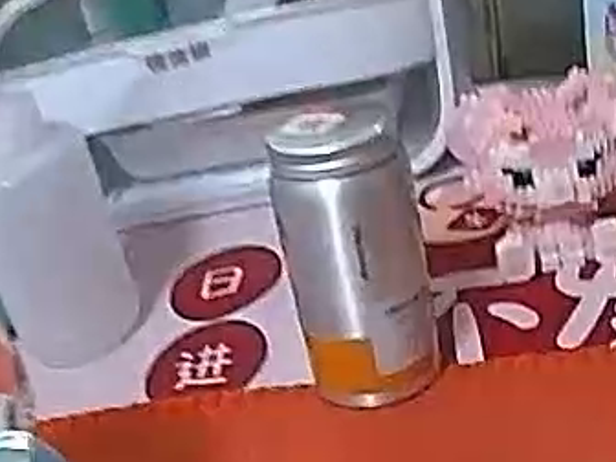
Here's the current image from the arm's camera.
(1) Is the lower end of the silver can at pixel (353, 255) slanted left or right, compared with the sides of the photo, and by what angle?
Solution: Right by 12 degrees.
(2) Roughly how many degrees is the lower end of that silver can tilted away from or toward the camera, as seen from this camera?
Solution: Away from the camera by 23 degrees.
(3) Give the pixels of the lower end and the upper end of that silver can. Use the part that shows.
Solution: (384, 404) and (324, 106)
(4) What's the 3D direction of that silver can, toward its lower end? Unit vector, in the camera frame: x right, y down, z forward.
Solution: [0.21, 0.91, 0.36]
